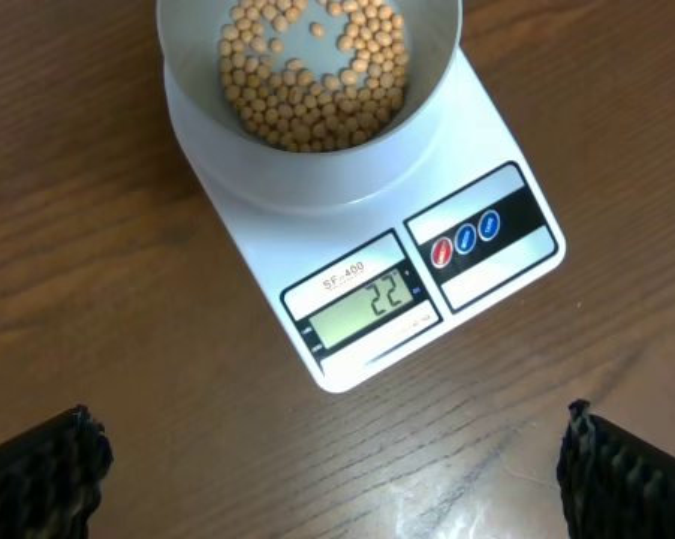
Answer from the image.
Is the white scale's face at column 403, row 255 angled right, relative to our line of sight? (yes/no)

Yes

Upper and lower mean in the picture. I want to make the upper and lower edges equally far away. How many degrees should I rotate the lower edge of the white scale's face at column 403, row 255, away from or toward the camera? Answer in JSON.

{"turn": "toward", "degrees": 1}

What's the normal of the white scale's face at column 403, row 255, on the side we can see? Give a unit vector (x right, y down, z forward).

[0.09, 0.04, -1.00]

